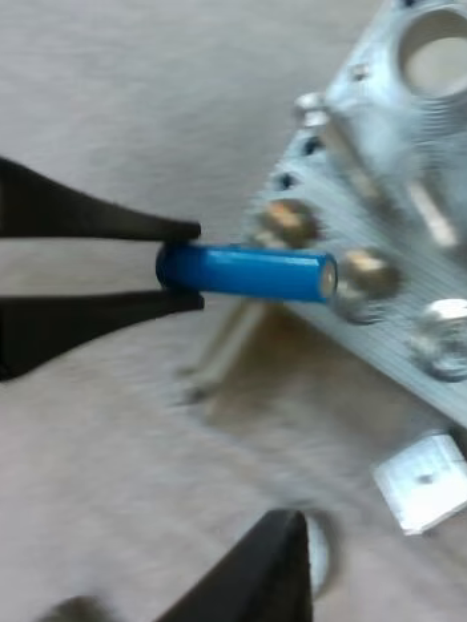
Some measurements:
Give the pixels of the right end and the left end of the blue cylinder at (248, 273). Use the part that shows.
(336, 283) and (156, 262)
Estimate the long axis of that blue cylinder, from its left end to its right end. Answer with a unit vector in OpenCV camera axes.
[0.91, 0.11, -0.40]
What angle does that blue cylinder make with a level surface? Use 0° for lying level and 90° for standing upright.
5 degrees
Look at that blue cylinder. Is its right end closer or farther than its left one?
closer
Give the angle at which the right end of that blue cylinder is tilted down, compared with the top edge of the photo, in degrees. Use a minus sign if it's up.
7
